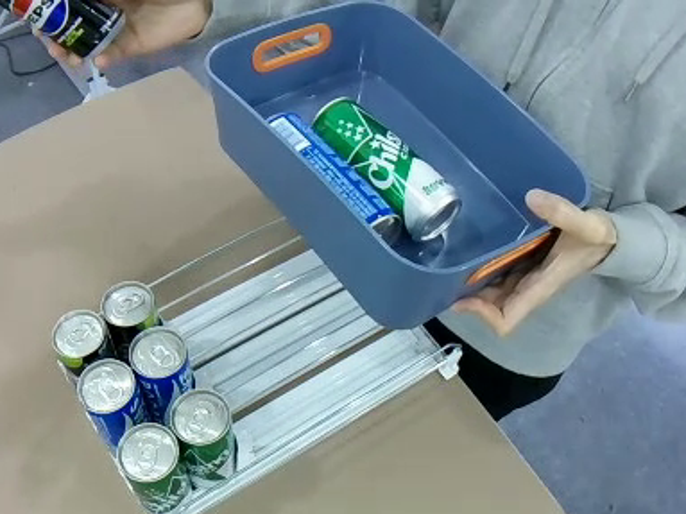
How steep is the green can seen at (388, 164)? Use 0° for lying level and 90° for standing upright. 3 deg
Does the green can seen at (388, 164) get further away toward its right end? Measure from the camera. no
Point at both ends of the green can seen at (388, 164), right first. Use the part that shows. (450, 225) and (324, 106)
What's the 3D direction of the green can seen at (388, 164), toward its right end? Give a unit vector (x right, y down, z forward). x=0.63, y=0.69, z=-0.36
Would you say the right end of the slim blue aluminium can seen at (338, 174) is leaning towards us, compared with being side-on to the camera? yes
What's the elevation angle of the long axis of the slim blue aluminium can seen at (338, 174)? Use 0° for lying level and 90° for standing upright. 4 deg
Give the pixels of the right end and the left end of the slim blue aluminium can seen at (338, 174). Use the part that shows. (399, 236) and (274, 114)
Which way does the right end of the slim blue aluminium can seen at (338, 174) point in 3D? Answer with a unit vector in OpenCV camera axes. x=0.63, y=0.69, z=-0.34
